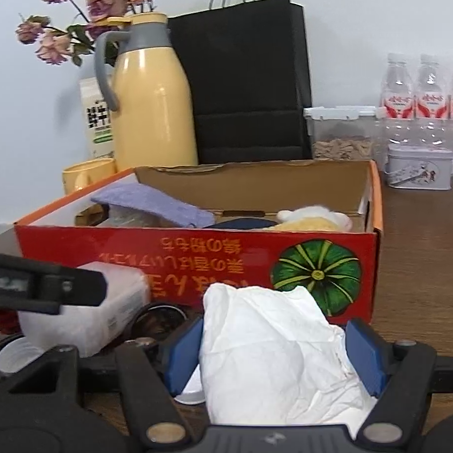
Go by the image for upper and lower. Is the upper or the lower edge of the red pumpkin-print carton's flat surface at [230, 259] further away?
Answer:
Lower.
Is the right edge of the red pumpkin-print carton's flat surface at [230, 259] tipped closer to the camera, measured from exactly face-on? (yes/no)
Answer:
Yes.
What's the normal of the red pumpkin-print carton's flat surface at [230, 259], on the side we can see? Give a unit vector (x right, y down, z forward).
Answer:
(-0.34, 0.39, -0.86)
